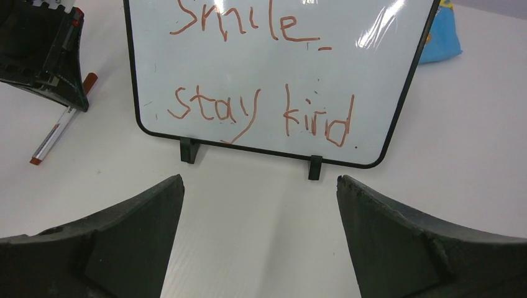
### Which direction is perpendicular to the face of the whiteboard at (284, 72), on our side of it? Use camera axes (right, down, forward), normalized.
x=-0.12, y=0.43, z=-0.89

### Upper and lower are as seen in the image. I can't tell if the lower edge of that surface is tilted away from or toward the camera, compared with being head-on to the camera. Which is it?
Away.

